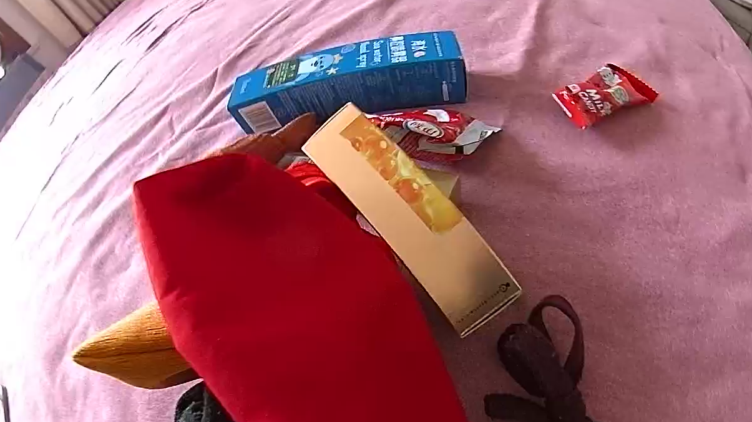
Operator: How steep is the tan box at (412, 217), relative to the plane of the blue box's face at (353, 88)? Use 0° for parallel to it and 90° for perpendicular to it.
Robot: 53°
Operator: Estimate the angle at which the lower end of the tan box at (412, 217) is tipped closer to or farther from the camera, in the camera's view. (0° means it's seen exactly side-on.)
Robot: Closer by 19°
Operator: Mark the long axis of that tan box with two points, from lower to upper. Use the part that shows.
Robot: (492, 319) and (325, 122)
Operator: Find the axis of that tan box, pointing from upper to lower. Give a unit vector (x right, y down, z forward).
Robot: (0.59, 0.72, -0.35)
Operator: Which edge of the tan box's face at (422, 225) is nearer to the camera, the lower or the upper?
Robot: Lower
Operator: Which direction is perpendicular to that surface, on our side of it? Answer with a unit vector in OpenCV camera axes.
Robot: (-0.29, -0.22, -0.93)
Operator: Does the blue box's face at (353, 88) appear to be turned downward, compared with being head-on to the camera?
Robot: Yes
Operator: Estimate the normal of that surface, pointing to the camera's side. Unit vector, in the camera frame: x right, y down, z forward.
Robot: (0.01, 0.82, -0.57)
